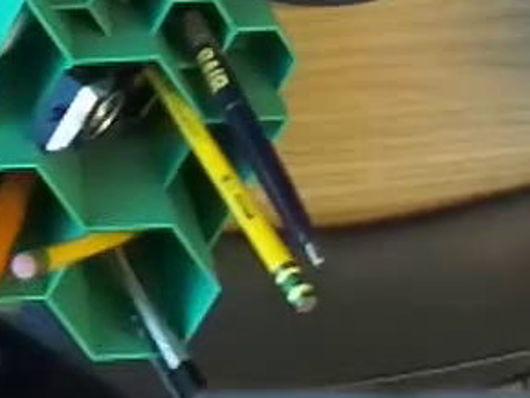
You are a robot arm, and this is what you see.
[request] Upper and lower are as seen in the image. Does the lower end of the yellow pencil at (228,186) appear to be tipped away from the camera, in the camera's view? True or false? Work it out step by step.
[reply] Ends: lower (309,310); upper (152,67)
Axis, upper to lower (right, down, forward): x=0.44, y=0.67, z=-0.59
Result: False
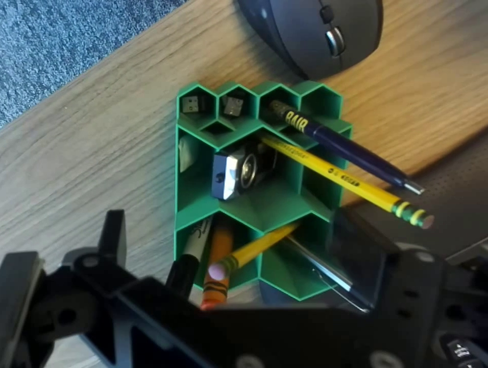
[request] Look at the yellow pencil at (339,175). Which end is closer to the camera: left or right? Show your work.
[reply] Ends: right (431,224); left (260,134)
Axis, left to right (right, down, forward): x=0.53, y=0.41, z=-0.74
Result: The right end
